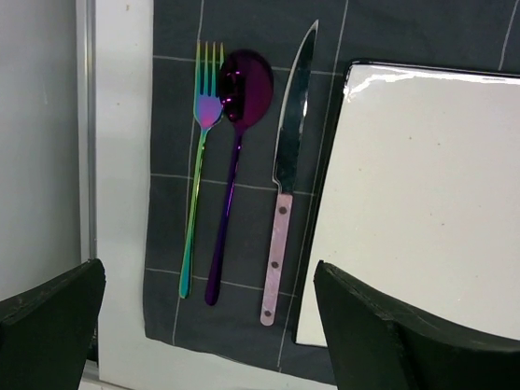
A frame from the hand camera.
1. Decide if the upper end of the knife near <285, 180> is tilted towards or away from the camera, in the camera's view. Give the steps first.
Ends: upper <304, 20>; lower <267, 325>
Axis, lower to upper (right, down, forward): [0.10, -0.97, -0.20]
Result: Towards
